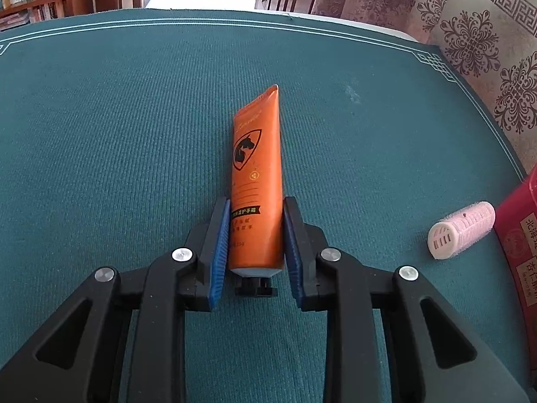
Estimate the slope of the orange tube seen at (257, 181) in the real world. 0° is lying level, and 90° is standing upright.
4°
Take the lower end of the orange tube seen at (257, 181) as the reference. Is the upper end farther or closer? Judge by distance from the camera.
farther
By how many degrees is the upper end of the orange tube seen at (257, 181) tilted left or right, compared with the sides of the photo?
1° right
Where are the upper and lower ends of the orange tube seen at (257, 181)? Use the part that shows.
(258, 84) and (255, 277)
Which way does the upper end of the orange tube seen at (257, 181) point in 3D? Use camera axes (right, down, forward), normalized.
(-0.01, -0.92, 0.38)
